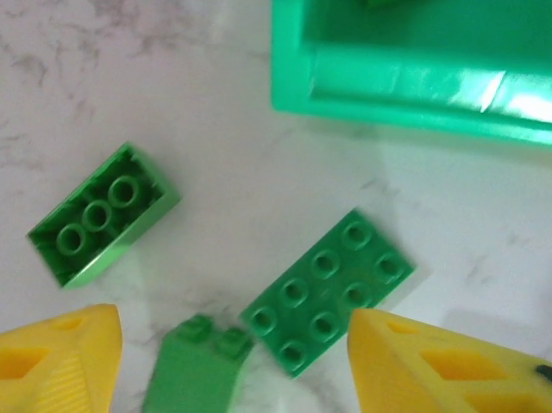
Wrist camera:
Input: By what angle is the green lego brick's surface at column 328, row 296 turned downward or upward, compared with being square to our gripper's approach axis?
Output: 34 deg upward
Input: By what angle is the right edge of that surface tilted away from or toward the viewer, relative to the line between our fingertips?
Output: 13 deg toward the viewer
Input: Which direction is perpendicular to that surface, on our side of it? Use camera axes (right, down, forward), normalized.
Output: x=-0.12, y=-0.08, z=-0.99
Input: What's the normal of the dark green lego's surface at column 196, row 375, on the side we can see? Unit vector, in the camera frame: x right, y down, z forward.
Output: x=-0.09, y=-0.09, z=-0.99
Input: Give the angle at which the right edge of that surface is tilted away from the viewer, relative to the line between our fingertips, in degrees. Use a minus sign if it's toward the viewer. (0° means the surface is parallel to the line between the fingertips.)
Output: -11
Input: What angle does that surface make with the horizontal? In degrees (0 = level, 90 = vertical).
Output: 1 deg
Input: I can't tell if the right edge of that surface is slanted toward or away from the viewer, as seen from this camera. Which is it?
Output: Toward the viewer
